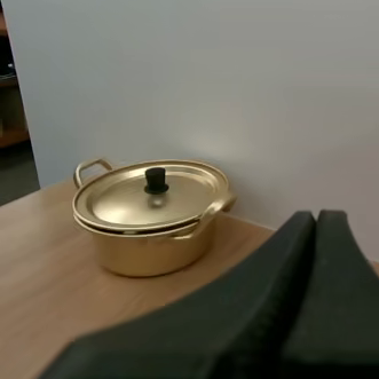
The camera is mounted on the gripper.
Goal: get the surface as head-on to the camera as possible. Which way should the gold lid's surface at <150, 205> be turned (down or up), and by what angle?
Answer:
Turn it down by 61°.
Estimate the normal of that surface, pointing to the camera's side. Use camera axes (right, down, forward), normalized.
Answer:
[-0.06, -0.89, -0.46]
